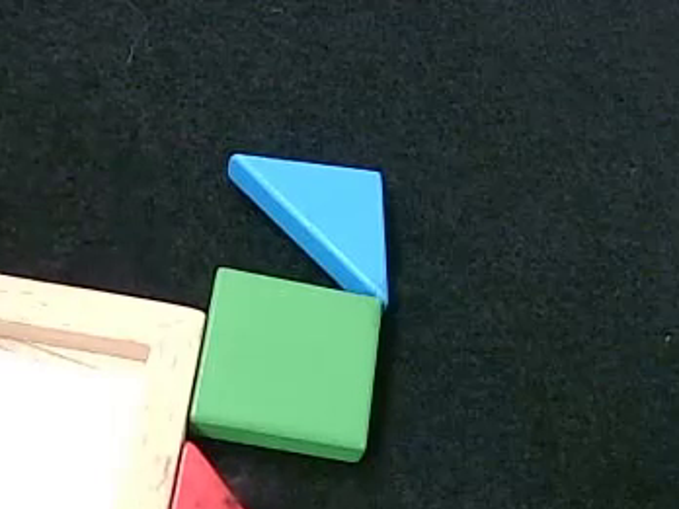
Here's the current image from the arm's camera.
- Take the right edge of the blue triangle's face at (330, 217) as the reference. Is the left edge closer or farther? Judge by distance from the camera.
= closer
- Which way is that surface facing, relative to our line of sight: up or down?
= up
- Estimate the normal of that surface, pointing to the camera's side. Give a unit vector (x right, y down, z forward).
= x=0.19, y=-0.52, z=-0.83
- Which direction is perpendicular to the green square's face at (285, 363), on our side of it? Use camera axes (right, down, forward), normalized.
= x=0.15, y=-0.55, z=-0.82
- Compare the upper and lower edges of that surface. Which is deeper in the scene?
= the upper edge
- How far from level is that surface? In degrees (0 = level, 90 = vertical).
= 1 degree
